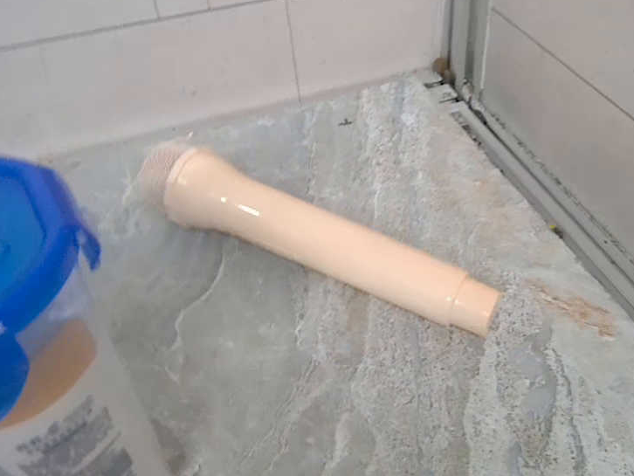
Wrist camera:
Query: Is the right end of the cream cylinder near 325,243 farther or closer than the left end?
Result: closer
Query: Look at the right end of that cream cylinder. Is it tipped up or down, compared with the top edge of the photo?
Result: down
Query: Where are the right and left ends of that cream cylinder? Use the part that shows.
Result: 494,316 and 143,165
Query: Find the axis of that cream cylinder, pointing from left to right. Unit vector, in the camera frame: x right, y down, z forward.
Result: [0.85, 0.35, -0.39]
